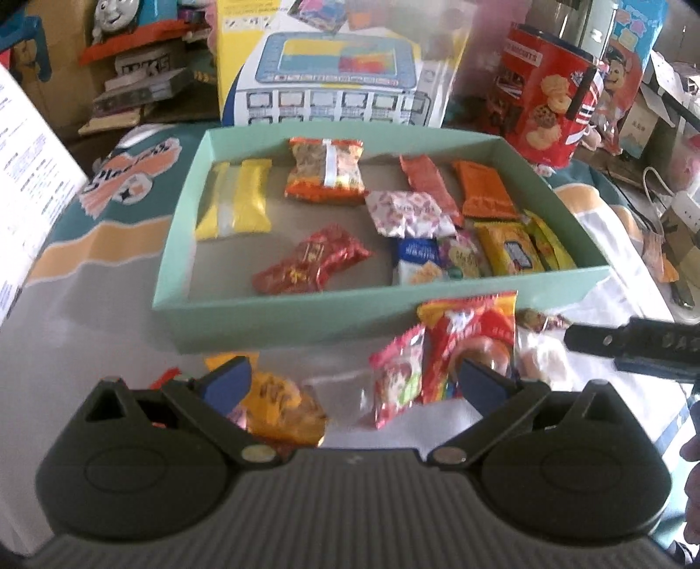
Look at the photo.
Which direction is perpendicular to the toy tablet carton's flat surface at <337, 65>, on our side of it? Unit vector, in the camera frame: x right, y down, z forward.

x=0.14, y=0.82, z=-0.55

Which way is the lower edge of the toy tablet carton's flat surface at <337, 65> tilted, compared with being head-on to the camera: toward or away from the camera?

away

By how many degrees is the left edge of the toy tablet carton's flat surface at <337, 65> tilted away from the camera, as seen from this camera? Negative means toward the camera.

-6

